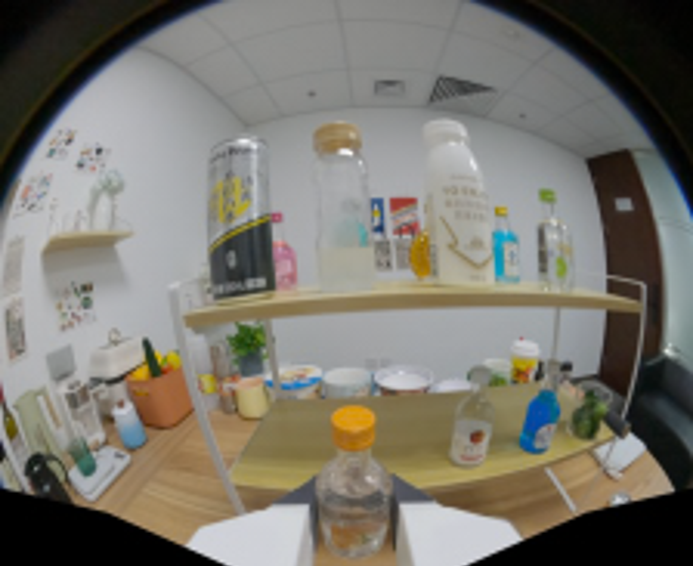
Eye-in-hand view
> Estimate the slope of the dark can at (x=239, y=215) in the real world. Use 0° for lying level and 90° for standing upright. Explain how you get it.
Ends: upper (x=242, y=138); lower (x=242, y=294)
Axis, lower to upper (right, down, forward): [-0.04, -1.00, -0.02]
Up: [-0.07, -1.00, -0.04]
Result: 88 degrees.
